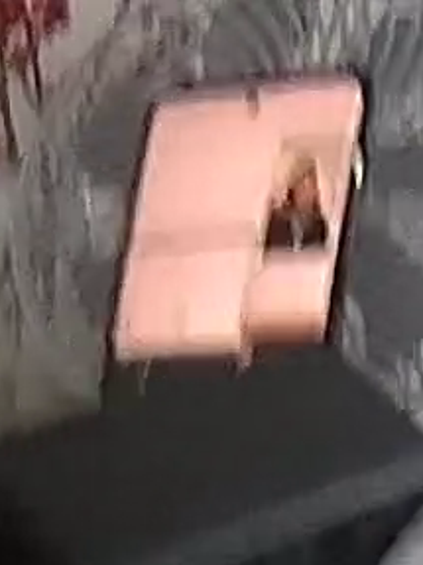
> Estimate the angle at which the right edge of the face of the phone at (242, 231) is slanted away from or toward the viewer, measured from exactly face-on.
Toward by 24 degrees
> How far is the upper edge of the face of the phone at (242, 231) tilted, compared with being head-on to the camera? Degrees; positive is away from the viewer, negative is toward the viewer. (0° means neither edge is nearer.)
16
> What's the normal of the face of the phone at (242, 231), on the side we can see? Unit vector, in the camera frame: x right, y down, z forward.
(-0.42, -0.22, -0.88)
